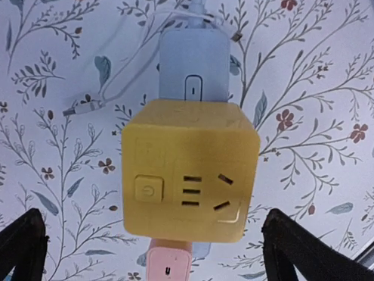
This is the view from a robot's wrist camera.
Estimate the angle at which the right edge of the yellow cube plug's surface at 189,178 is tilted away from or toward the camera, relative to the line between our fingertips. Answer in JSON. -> {"direction": "toward", "degrees": 9}
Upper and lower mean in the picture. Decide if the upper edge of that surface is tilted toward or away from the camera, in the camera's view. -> Toward
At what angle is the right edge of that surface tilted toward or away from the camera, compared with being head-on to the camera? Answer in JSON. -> {"direction": "toward", "degrees": 2}
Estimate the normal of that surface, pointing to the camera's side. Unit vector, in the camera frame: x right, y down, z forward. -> x=-0.03, y=0.32, z=-0.95
